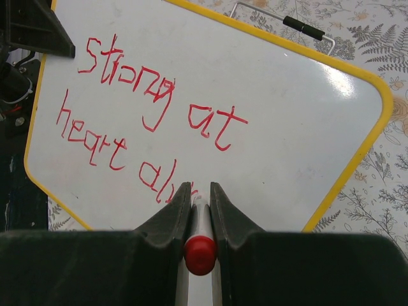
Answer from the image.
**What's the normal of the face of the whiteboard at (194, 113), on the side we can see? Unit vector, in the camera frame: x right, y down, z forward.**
[-0.43, 0.11, -0.90]

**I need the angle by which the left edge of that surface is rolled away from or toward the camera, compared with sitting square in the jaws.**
Away from the camera by 25°.

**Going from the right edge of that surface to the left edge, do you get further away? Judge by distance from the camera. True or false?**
True.

